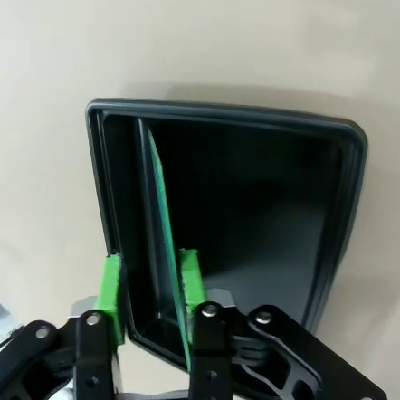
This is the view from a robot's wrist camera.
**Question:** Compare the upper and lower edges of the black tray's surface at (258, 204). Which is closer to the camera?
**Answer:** the upper edge

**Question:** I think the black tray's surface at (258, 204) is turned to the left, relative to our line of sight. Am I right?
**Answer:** yes

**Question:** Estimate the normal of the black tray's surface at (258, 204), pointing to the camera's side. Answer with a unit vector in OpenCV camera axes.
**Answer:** (-0.51, 0.40, -0.76)

